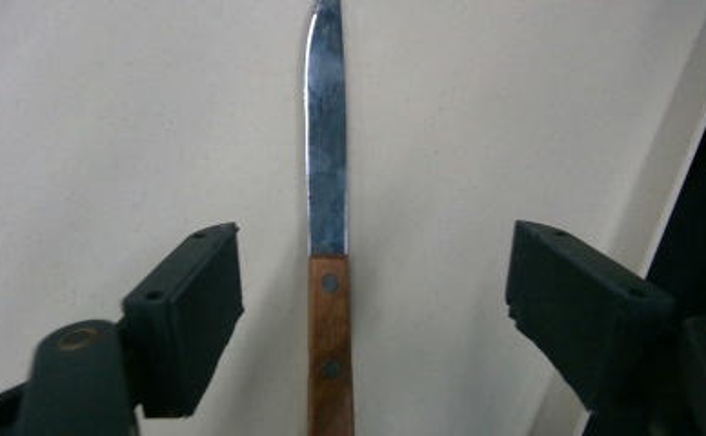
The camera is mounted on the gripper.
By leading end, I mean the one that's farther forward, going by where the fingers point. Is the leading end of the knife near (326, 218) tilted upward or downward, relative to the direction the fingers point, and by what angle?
up by 63°
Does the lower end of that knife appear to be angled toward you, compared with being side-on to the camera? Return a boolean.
true
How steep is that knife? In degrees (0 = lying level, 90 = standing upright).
1°
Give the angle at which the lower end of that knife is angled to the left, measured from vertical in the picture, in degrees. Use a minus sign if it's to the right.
0
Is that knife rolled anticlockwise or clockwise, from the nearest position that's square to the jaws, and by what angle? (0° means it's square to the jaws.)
anticlockwise by 1°
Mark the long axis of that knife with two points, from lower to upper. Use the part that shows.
(328, 435) and (325, 0)
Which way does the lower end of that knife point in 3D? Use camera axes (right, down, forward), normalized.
x=0.02, y=0.99, z=-0.15
